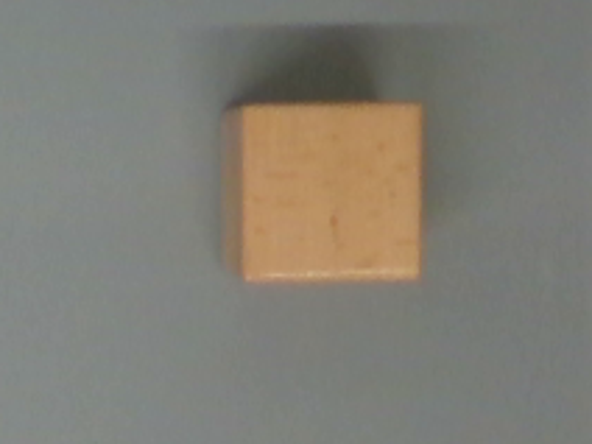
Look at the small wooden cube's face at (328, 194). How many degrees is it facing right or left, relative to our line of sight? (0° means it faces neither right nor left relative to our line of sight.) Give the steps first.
Normal (right, down, forward): x=0.20, y=0.02, z=-0.98
Result: 12 degrees right.
